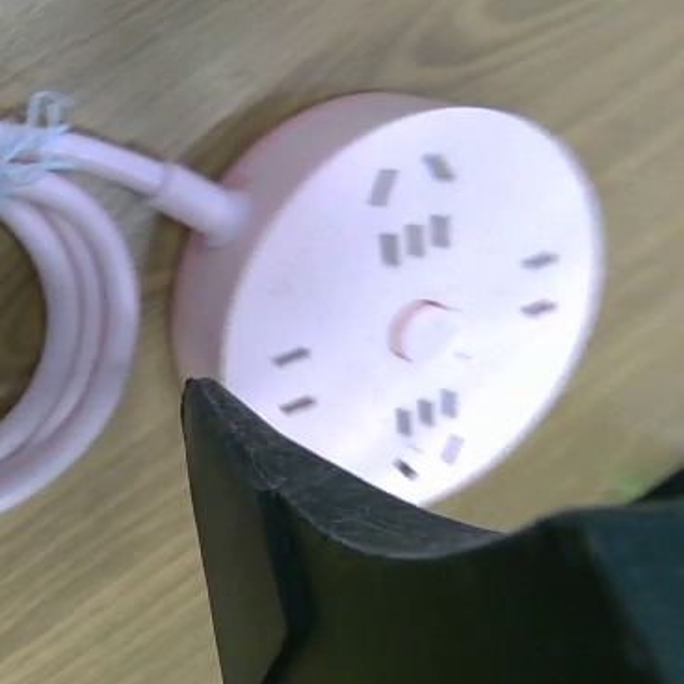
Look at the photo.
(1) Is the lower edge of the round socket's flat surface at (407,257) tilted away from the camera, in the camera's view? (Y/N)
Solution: Y
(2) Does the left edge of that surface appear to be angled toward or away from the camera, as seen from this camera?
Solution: Toward the camera
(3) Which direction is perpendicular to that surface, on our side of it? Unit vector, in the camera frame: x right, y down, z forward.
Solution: x=0.53, y=0.37, z=-0.76
